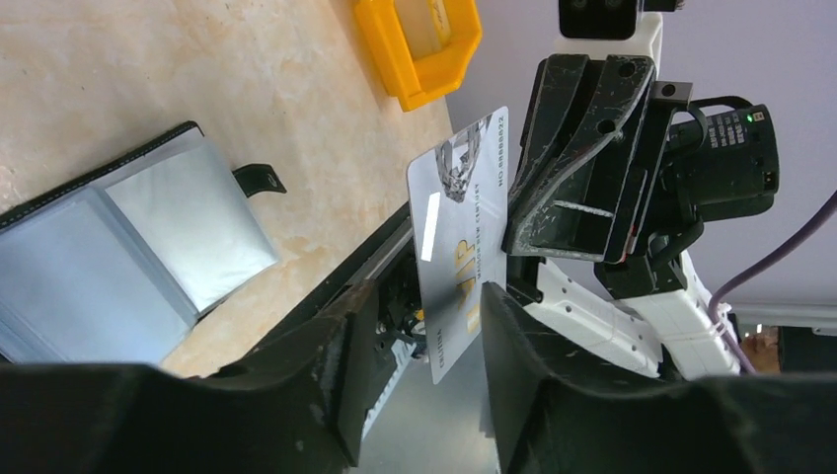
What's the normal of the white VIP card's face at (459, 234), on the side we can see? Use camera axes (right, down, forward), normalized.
(0.74, 0.25, -0.62)
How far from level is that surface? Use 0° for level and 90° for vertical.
21 deg
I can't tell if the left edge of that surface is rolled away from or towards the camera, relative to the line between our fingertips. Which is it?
Towards
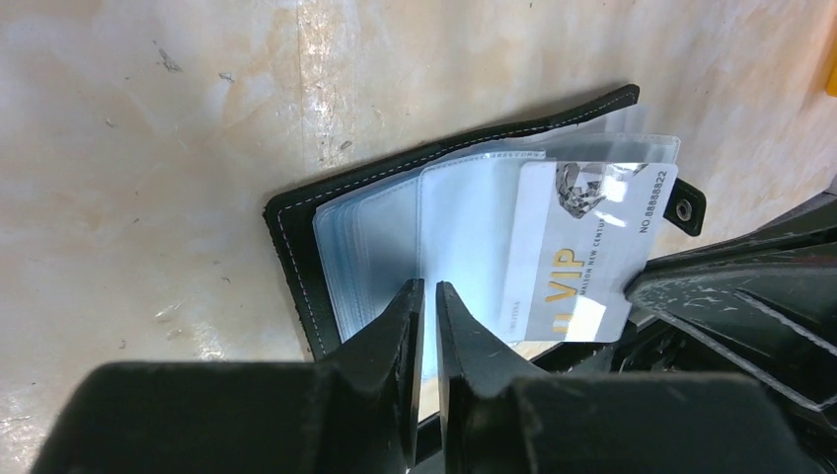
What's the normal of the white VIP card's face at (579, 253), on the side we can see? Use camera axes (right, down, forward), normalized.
(-0.05, 0.53, -0.85)
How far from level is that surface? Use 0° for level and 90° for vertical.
35 deg
